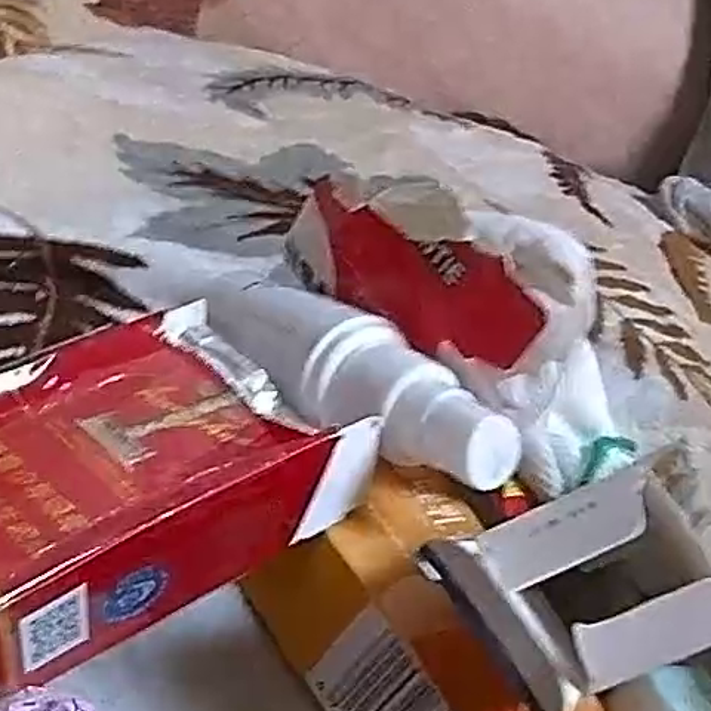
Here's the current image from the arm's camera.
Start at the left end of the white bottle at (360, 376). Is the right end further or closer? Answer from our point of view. closer
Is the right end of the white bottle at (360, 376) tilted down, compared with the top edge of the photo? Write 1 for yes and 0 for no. 1
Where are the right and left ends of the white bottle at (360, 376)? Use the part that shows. (514, 473) and (200, 286)
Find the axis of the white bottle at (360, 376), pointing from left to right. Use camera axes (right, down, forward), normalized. [0.70, 0.39, -0.60]
